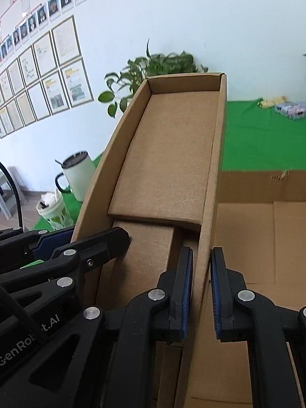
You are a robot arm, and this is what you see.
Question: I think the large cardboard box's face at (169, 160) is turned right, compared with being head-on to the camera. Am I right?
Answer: no

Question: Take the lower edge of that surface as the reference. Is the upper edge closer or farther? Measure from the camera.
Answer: farther

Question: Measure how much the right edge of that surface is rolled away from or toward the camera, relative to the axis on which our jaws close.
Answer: 7° toward the camera

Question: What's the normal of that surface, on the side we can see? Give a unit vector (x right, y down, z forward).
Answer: x=-0.31, y=-0.43, z=-0.85

